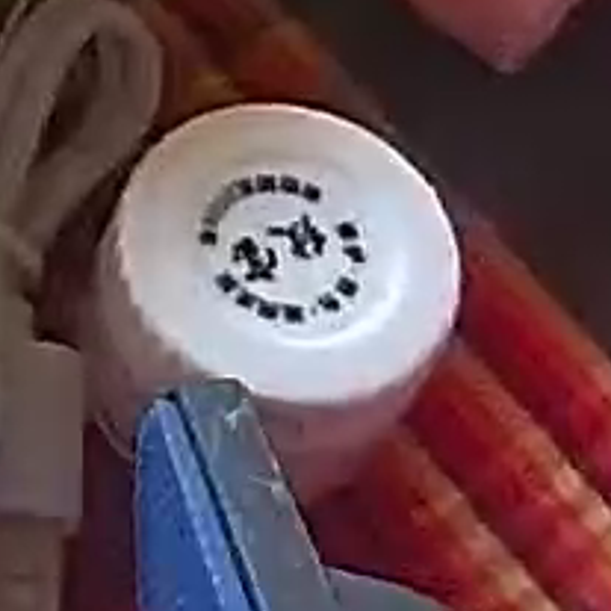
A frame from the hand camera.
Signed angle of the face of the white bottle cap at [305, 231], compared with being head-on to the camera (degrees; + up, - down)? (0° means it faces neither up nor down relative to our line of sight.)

32

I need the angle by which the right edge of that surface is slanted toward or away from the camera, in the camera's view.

17 degrees away

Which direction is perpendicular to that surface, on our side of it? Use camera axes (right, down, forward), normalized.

x=0.26, y=-0.47, z=-0.84

